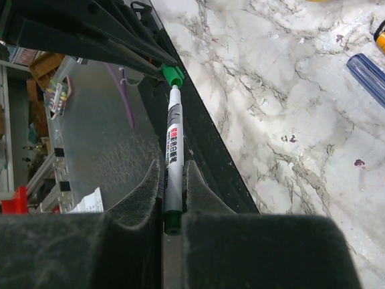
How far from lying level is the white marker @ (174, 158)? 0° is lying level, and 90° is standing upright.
31°
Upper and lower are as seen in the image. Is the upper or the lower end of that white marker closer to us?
The lower end
